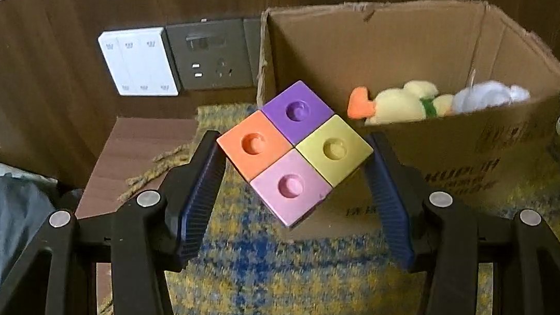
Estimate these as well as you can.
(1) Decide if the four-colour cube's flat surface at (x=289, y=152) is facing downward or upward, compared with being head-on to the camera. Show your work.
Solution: Normal (right, down, forward): (-0.05, -0.32, -0.95)
Result: up
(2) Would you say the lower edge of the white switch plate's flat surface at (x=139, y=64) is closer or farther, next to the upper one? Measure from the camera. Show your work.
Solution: Normal (right, down, forward): (-0.03, 0.78, -0.62)
Result: farther
